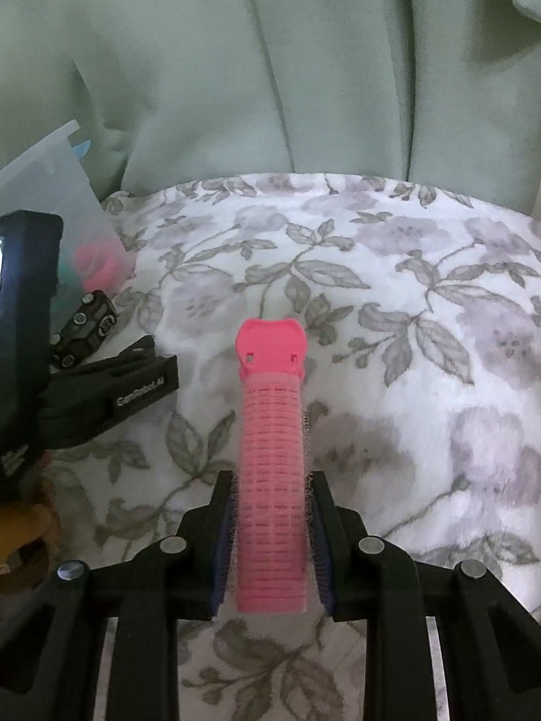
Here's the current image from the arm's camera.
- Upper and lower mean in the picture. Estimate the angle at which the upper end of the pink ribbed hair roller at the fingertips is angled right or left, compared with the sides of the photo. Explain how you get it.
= Ends: upper column 274, row 318; lower column 268, row 613
Result: Right by 1°
